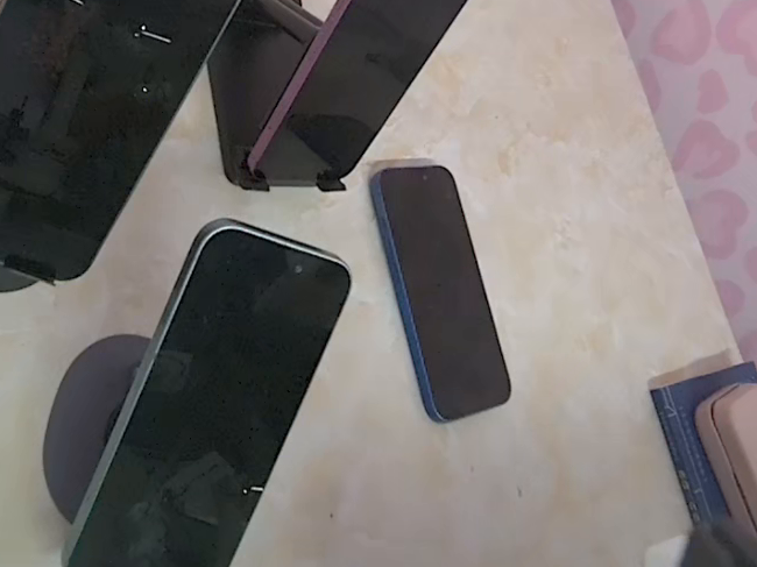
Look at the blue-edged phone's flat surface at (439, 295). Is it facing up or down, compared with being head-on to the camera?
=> up
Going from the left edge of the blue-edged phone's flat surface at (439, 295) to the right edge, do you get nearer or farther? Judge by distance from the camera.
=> farther
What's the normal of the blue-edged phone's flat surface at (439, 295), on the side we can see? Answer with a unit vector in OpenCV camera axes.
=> x=0.63, y=-0.24, z=-0.74
